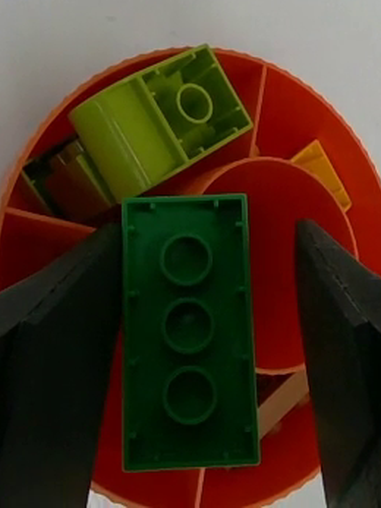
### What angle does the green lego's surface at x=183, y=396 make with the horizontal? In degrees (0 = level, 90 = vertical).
24 degrees

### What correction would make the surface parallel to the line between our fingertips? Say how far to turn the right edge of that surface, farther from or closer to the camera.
Turn it closer to the camera by 7 degrees

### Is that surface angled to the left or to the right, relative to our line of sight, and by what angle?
To the right by 2 degrees

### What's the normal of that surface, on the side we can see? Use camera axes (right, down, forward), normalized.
x=0.05, y=-0.15, z=-0.99

